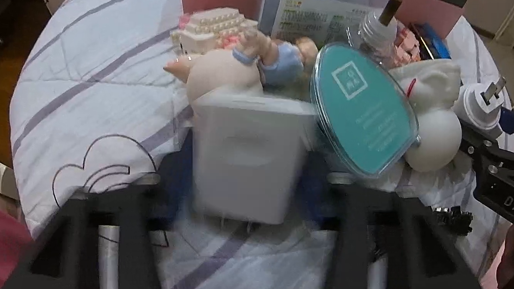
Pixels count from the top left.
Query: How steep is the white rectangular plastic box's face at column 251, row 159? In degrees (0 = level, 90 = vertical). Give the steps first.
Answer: Normal (right, down, forward): (0.01, 0.28, -0.96)
Up: (0.12, -0.34, -0.93)
Result: 37°.
